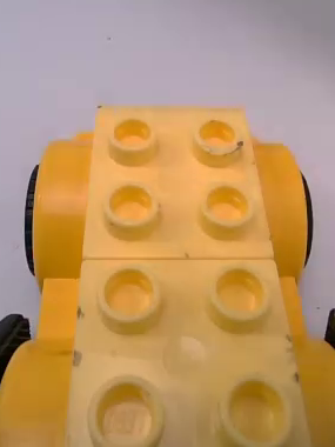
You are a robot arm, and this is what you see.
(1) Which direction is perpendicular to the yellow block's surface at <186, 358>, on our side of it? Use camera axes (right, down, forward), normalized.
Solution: x=0.04, y=-0.54, z=-0.84
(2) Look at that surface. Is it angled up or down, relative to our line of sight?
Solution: up
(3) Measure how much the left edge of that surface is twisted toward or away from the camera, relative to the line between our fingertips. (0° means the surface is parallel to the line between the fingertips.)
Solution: 3° toward the camera
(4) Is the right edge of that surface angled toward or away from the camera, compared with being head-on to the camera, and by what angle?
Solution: 4° away from the camera
